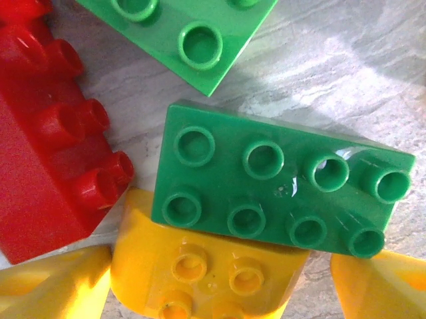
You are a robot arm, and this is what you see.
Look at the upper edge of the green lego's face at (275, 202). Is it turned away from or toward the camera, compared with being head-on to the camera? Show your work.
Normal (right, down, forward): x=0.00, y=0.26, z=-0.97
Result: Toward.
